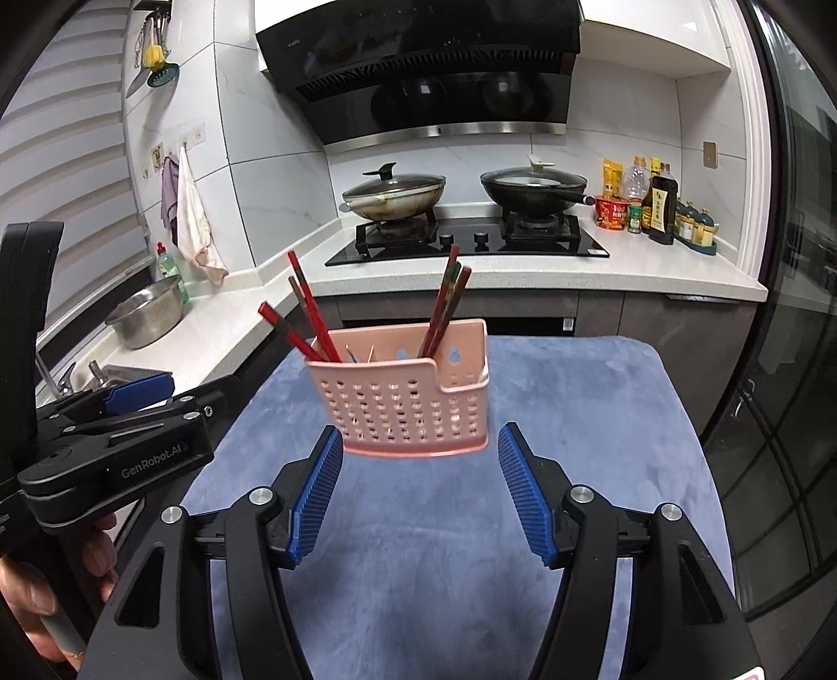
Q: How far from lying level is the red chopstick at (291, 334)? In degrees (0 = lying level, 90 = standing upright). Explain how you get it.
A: Ends: right (322, 364); left (260, 304)
Axis, left to right (right, down, forward): [0.36, 0.57, 0.74]
Up: [-0.13, -0.83, -0.55]
Result: 67 degrees
